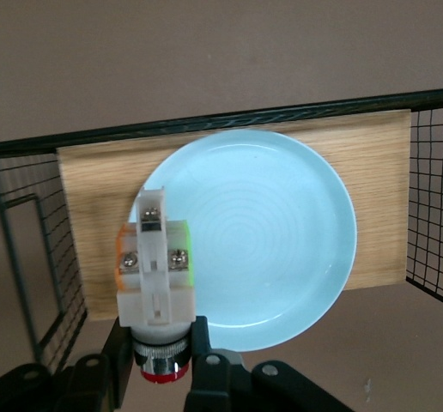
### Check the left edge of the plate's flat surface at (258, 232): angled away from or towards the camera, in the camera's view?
Towards the camera.

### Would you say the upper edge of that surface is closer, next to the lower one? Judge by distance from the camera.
Yep.

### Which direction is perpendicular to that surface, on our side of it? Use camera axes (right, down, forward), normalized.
[0.13, 0.19, -0.97]

